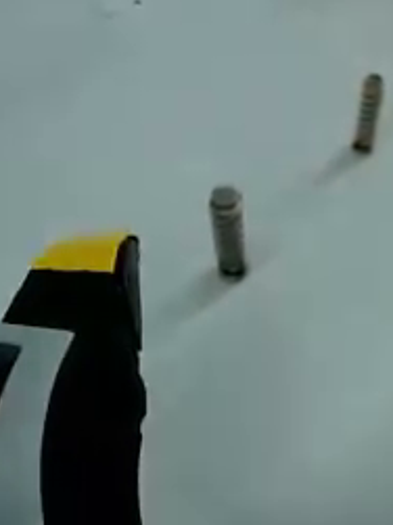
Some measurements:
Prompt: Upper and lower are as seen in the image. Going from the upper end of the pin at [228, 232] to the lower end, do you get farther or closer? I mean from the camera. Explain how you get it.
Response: Ends: lower [233, 277]; upper [224, 187]
Axis, upper to lower (right, down, forward): (0.10, 0.61, 0.78)
Result: Farther.

